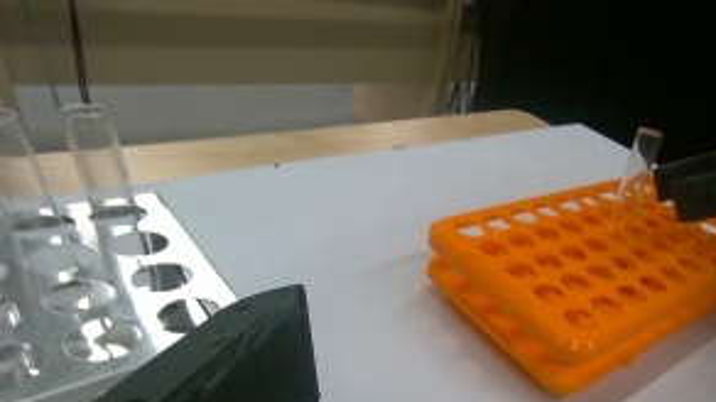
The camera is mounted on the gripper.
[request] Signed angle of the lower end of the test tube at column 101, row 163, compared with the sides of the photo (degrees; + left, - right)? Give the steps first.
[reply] Ends: lower column 117, row 219; upper column 83, row 104
Result: -16
